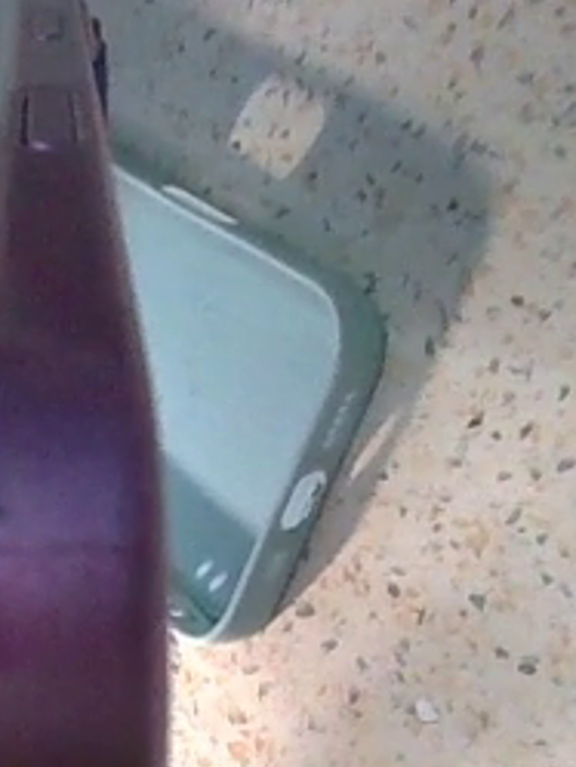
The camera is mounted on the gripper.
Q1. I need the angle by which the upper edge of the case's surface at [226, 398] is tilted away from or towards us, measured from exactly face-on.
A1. 6° away

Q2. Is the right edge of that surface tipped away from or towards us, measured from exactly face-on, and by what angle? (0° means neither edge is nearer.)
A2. 49° towards

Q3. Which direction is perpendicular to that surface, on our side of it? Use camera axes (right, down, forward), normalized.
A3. x=-0.71, y=-0.08, z=-0.70

